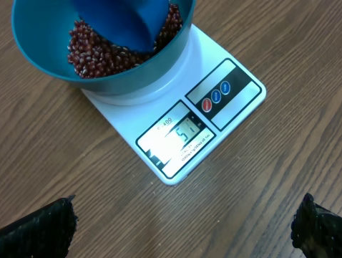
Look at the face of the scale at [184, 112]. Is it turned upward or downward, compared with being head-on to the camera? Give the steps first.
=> Normal (right, down, forward): (-0.11, -0.22, -0.97)
Result: up
